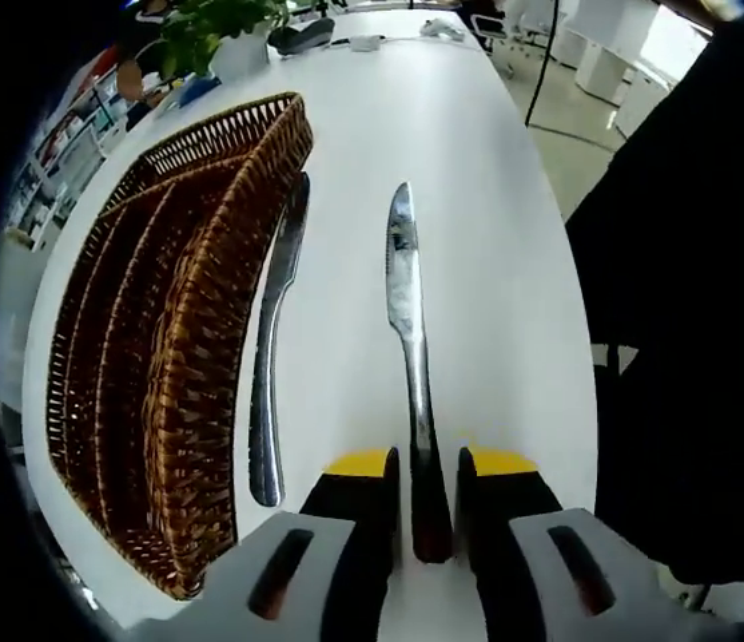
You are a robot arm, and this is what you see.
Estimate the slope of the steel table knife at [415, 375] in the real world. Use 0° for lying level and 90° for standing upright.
1 deg
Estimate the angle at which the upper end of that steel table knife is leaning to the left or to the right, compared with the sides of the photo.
left by 6 deg
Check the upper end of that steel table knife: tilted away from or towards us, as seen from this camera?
away
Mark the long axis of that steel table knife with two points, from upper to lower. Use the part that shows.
[395, 184] and [437, 562]
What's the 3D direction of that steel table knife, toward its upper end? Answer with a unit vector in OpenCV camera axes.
[-0.05, -0.92, 0.38]
